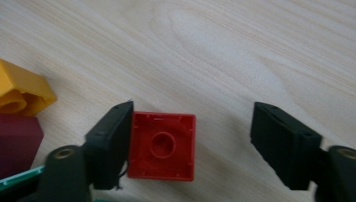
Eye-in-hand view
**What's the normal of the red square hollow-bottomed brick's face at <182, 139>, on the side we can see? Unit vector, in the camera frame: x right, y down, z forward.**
(-0.03, -0.20, -0.98)

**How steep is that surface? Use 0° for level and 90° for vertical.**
2 deg

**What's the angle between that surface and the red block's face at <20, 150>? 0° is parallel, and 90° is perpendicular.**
84 deg

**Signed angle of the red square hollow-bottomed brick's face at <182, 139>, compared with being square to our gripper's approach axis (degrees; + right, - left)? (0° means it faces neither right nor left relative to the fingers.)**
-3

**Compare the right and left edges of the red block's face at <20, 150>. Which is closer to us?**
left

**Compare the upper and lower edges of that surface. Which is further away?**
lower

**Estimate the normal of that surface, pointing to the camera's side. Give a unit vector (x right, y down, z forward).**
(0.96, 0.27, 0.01)

